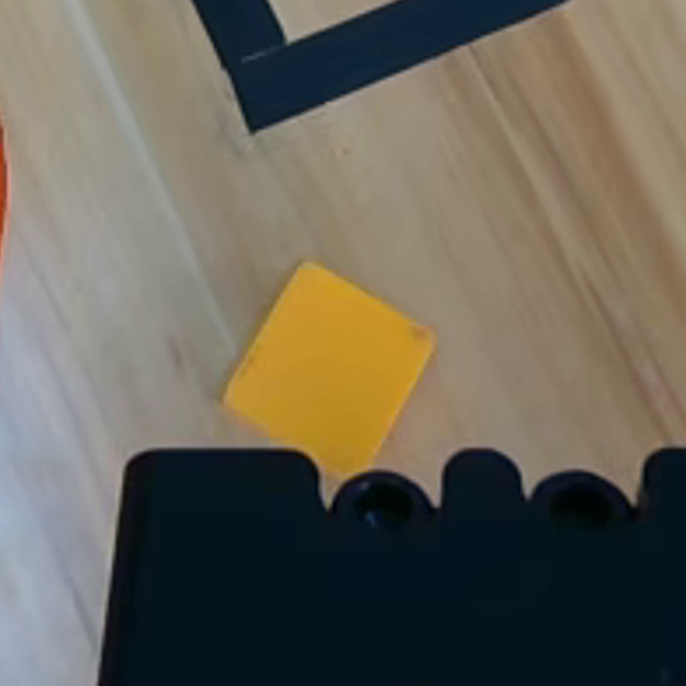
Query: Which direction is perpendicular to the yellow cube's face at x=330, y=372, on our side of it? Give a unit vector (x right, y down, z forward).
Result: [0.14, -0.08, -0.99]
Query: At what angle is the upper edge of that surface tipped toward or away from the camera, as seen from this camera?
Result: away by 4 degrees
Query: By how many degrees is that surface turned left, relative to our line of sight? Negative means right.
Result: -8
